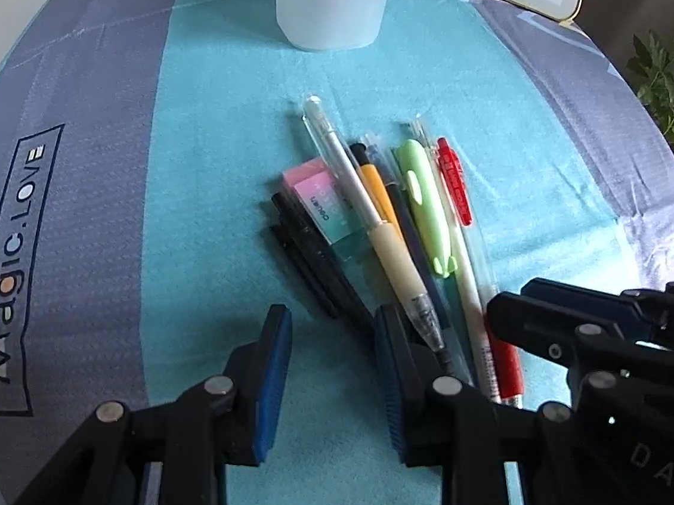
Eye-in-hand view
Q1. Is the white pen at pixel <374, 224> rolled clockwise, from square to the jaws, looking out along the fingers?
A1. no

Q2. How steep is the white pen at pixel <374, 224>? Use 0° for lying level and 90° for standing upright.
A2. 4°

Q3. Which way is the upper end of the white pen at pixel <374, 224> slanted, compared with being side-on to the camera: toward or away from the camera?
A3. away

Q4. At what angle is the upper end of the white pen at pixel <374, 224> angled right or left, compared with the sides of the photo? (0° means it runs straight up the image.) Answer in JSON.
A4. {"direction": "left", "degrees": 29}

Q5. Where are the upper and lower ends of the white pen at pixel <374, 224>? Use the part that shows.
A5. <303, 100> and <442, 350>

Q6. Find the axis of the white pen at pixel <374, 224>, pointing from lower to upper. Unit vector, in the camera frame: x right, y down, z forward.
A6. [-0.40, -0.83, 0.39]

